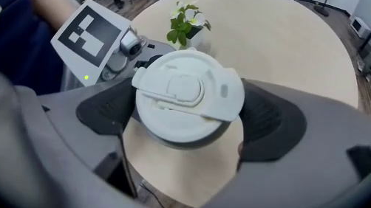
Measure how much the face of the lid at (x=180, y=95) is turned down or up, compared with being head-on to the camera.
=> 5° up
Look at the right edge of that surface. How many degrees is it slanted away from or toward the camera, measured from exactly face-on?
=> 6° toward
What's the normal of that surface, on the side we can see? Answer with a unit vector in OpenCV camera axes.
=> [-0.07, -0.03, -1.00]
